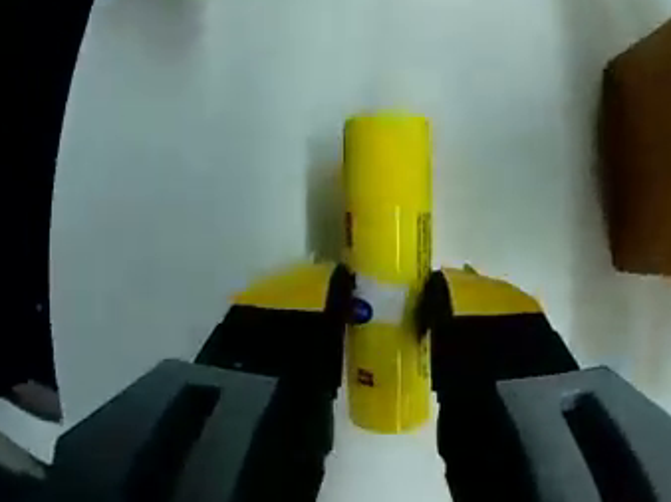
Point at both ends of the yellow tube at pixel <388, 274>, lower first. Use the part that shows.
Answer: <388, 431> and <388, 114>
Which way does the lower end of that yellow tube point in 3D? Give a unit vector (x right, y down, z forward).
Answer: (-0.01, 0.98, 0.17)
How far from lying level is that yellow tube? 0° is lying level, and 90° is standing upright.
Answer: 6°
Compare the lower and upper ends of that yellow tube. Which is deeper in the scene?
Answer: The lower end
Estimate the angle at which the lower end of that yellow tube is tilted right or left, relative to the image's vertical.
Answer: 0°
